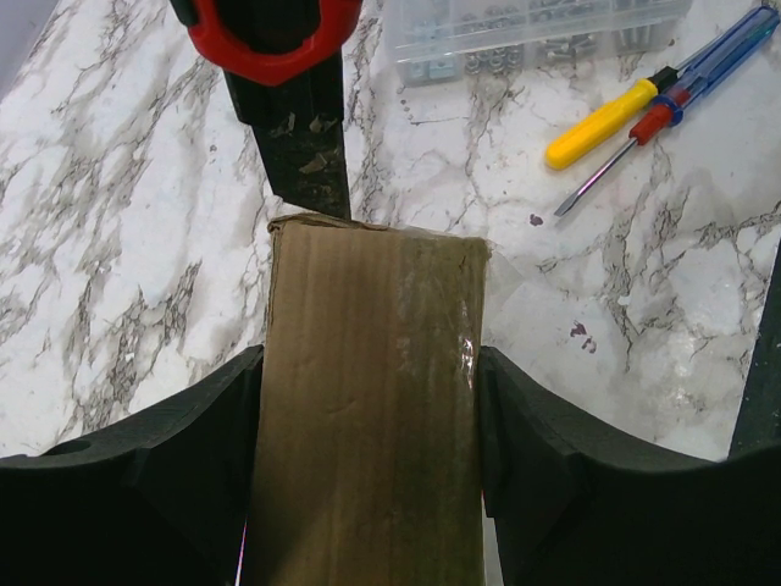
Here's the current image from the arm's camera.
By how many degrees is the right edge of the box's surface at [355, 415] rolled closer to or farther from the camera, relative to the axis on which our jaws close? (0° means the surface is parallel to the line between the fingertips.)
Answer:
Farther by 3°
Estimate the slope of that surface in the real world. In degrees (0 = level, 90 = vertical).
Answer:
17°
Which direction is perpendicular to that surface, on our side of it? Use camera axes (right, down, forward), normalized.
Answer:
[0.04, -0.25, -0.97]
